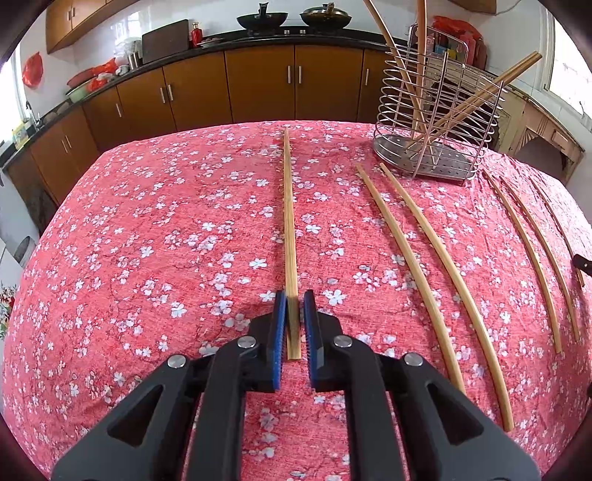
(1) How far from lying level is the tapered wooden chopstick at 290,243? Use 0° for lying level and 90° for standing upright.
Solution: 1 deg
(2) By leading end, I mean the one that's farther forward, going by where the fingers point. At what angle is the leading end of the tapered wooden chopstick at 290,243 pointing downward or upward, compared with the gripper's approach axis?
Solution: 35 deg up
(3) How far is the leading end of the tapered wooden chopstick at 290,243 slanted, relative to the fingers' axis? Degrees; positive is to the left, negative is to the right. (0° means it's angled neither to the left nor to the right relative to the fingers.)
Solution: 3
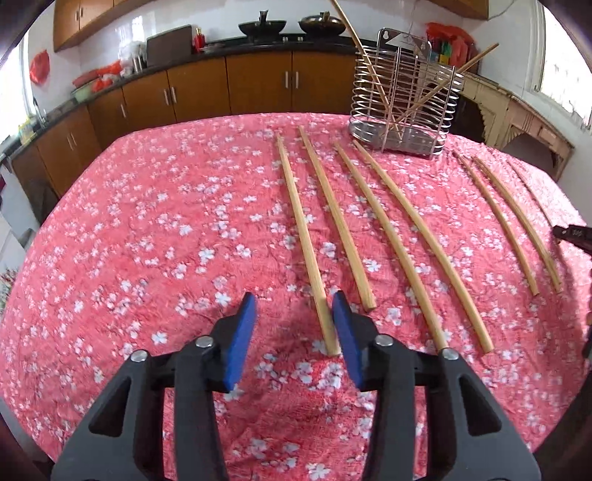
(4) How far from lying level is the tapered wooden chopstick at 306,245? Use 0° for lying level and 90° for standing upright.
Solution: 0 deg
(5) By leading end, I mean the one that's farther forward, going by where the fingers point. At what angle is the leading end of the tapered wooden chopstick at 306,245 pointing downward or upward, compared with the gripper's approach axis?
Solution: 34 deg up
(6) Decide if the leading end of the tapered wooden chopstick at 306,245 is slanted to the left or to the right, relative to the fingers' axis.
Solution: Left
